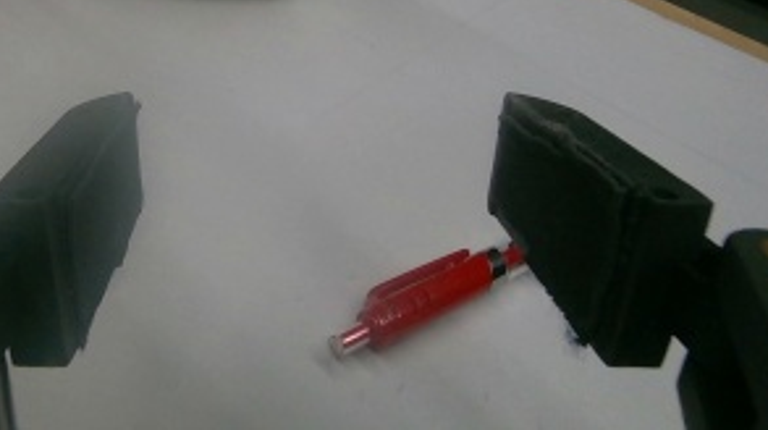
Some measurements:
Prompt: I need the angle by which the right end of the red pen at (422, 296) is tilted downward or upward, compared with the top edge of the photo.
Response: Upward by 28 degrees.

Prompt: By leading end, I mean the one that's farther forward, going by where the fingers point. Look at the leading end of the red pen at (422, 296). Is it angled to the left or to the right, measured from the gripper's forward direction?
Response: To the right.

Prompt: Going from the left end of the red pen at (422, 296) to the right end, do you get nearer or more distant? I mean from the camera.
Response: More distant.

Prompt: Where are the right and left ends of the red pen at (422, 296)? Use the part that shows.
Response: (517, 245) and (330, 345)

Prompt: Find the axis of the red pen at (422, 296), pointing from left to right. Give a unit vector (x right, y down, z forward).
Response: x=0.76, y=-0.34, z=0.55

